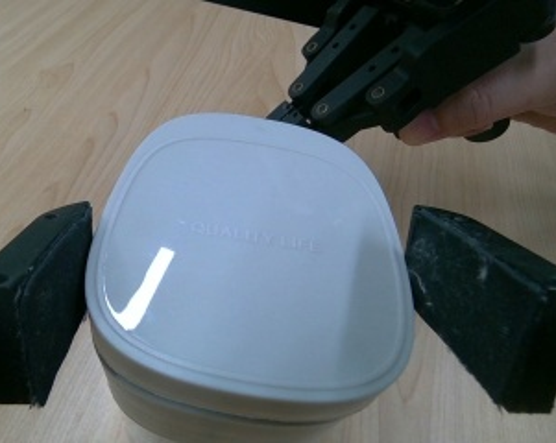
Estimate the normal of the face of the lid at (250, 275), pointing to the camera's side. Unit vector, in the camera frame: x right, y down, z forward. [0.21, -0.53, -0.82]
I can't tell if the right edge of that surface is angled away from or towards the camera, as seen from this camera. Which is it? away
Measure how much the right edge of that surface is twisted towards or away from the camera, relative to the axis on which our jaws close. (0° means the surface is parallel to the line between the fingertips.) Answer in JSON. {"direction": "away", "degrees": 4}
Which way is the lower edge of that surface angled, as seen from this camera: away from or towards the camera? towards
